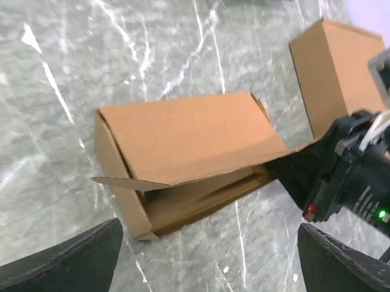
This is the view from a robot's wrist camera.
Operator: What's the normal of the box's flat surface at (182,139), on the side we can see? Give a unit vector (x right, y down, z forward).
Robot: [0.38, -0.57, -0.73]
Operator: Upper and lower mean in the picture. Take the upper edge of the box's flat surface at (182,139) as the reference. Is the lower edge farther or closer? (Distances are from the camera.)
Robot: Closer
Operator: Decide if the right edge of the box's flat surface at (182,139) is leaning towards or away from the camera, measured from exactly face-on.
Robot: Away
